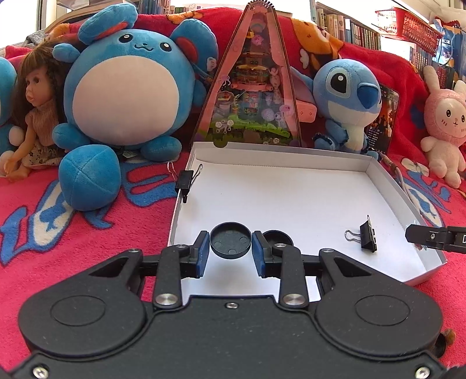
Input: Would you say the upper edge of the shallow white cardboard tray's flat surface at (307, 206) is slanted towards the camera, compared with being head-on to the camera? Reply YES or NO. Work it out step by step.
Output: Normal (right, down, forward): (0.09, -0.76, -0.64)
Result: NO
